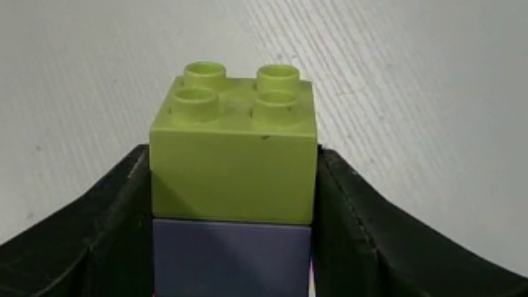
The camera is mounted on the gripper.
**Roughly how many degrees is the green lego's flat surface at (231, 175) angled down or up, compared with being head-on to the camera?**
Down by 28°.

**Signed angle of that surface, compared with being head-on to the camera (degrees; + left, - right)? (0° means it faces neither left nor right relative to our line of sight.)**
5

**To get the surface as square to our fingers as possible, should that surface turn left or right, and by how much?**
Turn it right by 4°.

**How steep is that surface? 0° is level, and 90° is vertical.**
40°.

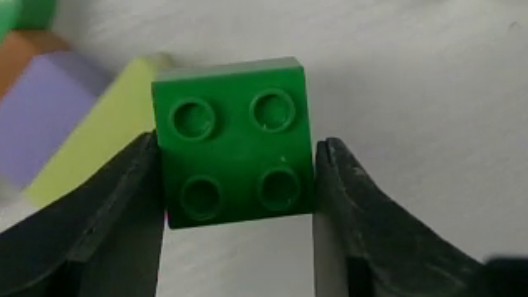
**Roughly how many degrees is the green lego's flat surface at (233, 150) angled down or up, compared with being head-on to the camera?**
Down by 12°.

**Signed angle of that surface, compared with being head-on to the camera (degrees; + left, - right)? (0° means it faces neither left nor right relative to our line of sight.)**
-1

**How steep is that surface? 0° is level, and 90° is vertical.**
4°.

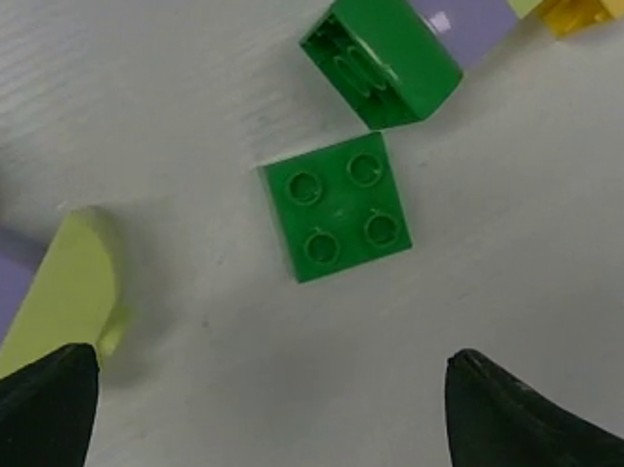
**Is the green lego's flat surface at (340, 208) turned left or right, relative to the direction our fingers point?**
Right.

